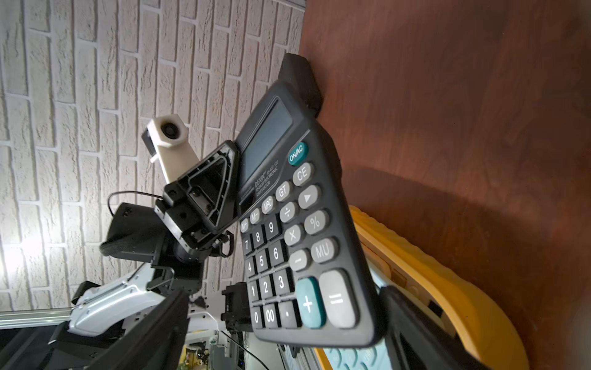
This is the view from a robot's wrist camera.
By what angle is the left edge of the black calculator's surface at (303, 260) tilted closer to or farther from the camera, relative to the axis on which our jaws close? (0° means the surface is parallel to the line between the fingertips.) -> 50° farther from the camera
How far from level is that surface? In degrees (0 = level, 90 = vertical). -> 20°
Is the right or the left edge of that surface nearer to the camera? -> the right edge
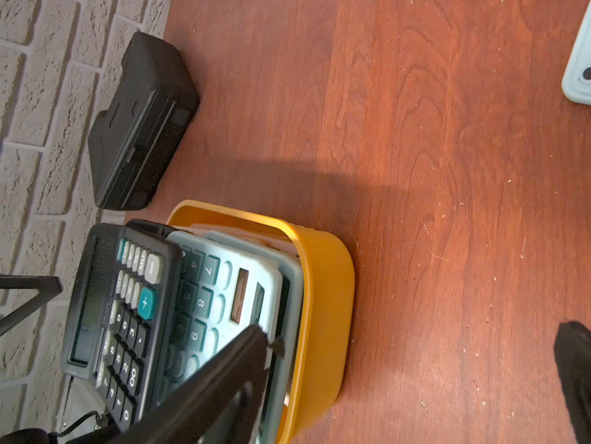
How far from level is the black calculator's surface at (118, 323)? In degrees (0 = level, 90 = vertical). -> 2°
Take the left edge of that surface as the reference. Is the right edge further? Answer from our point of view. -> no
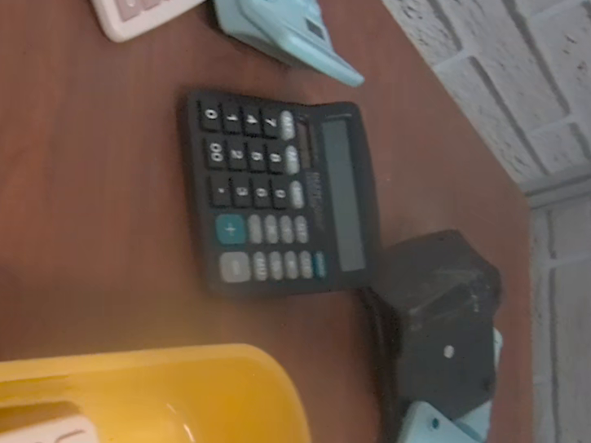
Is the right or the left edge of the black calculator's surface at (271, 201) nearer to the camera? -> the left edge
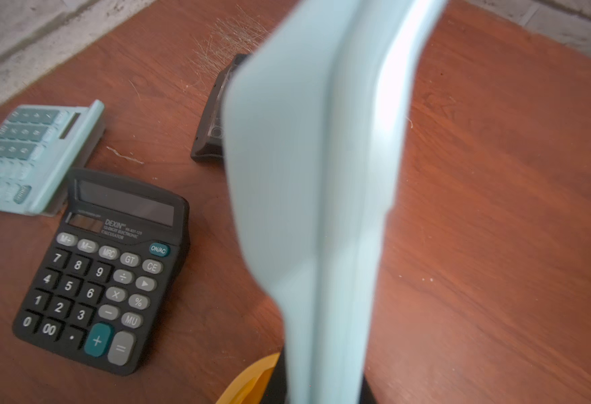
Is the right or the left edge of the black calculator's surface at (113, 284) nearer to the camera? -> the right edge
